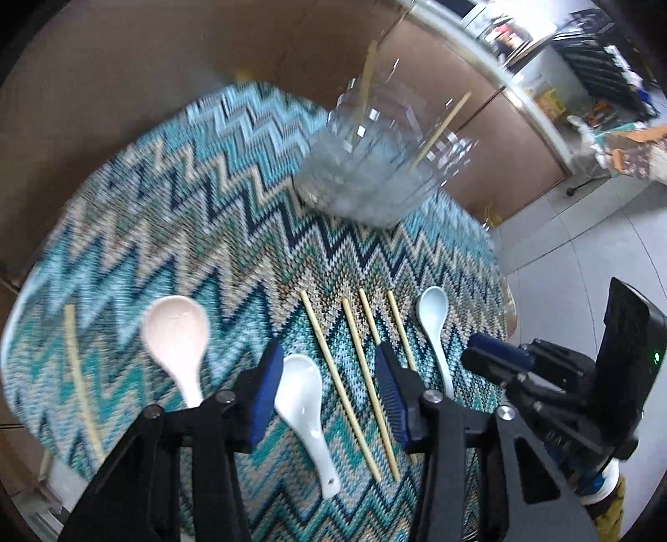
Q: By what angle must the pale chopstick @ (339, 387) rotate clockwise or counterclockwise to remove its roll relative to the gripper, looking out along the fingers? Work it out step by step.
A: Ends: upper (302, 290); lower (379, 482)
Axis, lower to upper (right, down, forward): (-0.36, -0.90, 0.26)
Fingers: (-0.02, -0.23, 0.97)
Result: Turn it 24 degrees clockwise
